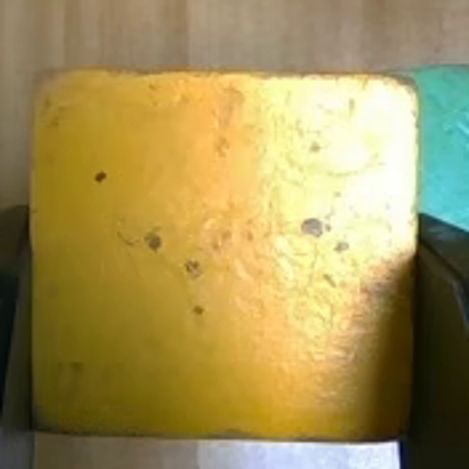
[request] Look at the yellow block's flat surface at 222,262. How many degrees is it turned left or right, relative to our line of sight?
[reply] 2 degrees right.
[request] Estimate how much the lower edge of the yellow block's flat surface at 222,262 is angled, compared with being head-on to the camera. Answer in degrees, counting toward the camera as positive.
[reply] -5
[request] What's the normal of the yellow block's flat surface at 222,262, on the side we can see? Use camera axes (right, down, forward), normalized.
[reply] (0.05, 0.05, -1.00)
